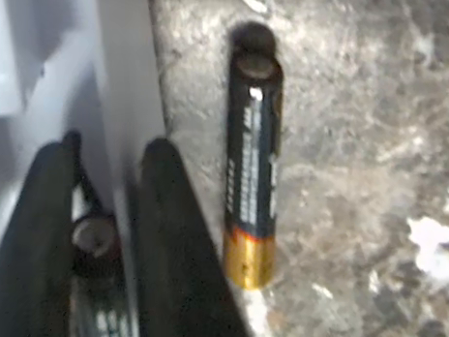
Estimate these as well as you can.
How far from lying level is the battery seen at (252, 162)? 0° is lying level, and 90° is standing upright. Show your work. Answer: Ends: upper (256, 50); lower (247, 290)
Axis, lower to upper (right, down, forward): [0.06, -0.77, -0.63]
Up: [0.00, 0.66, -0.75]
Result: 2°
